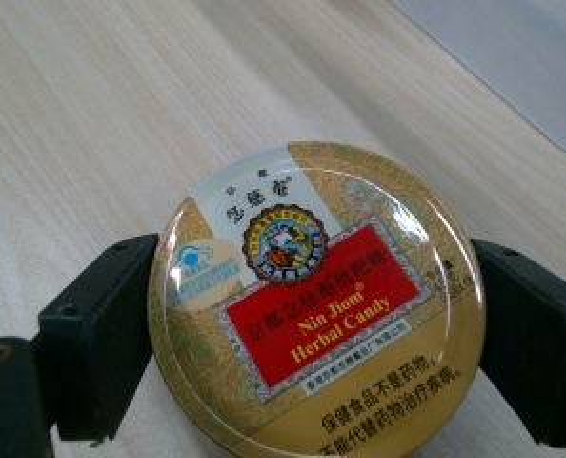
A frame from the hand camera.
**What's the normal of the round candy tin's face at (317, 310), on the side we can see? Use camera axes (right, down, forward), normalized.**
x=-0.01, y=-0.32, z=-0.95

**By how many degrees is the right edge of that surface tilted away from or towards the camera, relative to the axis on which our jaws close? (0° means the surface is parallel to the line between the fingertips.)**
towards the camera by 3°

